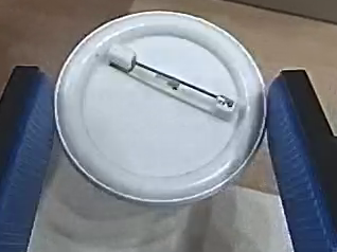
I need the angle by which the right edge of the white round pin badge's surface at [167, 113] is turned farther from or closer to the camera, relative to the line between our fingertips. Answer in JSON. {"direction": "closer", "degrees": 3}
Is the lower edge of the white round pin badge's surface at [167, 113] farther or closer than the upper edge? closer
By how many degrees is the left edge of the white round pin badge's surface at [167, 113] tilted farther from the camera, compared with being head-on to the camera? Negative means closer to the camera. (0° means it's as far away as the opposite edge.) 2
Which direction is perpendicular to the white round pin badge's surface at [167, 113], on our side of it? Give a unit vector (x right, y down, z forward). [-0.04, -0.31, -0.95]
